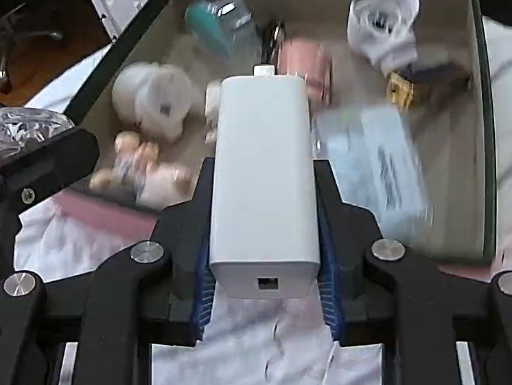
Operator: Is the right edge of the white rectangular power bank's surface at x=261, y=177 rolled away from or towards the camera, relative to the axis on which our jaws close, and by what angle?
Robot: Towards by 3°.
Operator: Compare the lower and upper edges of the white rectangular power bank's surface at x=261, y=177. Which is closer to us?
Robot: Lower.
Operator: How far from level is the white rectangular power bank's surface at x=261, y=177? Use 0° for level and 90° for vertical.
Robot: 10°.
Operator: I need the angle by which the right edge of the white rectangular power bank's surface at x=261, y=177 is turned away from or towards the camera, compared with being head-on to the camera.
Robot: Towards by 3°.
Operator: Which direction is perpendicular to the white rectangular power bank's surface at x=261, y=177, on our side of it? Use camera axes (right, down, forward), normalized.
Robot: [-0.06, -0.51, -0.86]
